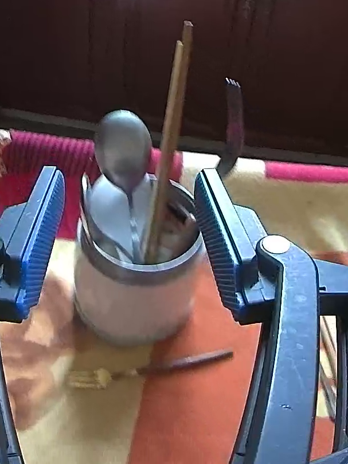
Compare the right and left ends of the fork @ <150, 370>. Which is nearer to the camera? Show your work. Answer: Ends: right <232, 350>; left <67, 380>
Axis, left to right (right, down, forward): x=0.95, y=-0.14, z=0.27
Result: The left end.
